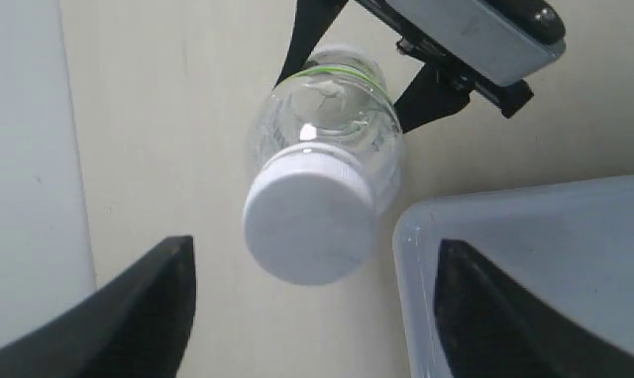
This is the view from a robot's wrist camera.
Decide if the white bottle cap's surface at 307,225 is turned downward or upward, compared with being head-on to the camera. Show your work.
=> Normal (right, down, forward): x=-0.05, y=0.40, z=-0.92
Result: down
